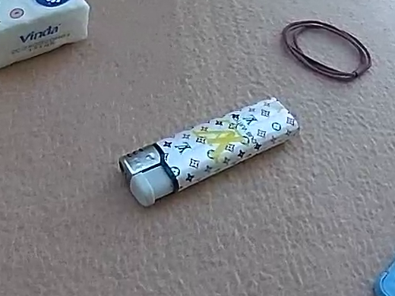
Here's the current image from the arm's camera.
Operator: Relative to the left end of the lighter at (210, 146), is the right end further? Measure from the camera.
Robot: yes
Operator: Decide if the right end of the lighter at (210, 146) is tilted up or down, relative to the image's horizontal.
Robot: up
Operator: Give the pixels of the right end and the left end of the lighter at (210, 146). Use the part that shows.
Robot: (292, 109) and (129, 186)
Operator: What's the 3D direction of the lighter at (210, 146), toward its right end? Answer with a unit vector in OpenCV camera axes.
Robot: (0.80, -0.38, 0.47)
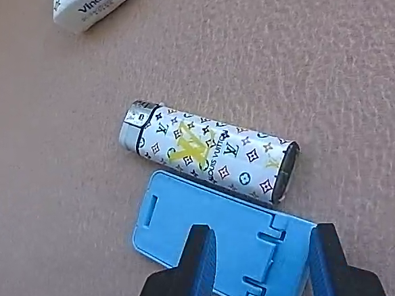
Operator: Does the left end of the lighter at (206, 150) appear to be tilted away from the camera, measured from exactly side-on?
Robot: yes
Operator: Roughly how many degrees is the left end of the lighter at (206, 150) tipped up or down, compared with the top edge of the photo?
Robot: 20 degrees up
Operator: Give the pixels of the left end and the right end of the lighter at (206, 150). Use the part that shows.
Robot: (123, 119) and (289, 180)
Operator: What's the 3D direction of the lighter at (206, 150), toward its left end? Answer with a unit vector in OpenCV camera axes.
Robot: (-0.73, -0.27, 0.62)
